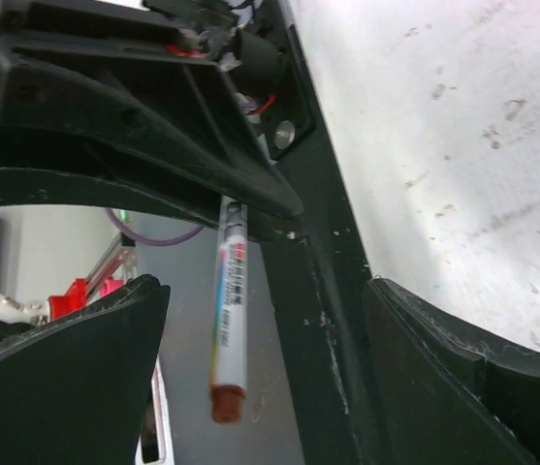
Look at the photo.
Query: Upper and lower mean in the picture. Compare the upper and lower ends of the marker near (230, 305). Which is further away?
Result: the upper end
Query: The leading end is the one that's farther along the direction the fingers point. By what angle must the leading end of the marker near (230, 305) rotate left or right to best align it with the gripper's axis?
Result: turn it 3° right
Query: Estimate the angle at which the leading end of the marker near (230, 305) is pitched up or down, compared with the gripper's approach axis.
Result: 8° down
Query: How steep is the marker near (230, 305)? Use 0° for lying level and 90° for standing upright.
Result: 20°
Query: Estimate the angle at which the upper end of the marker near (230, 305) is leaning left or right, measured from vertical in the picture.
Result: 2° right
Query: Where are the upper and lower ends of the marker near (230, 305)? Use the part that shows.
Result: (233, 197) and (227, 422)
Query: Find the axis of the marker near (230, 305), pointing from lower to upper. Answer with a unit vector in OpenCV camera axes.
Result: (-0.05, -0.67, 0.74)
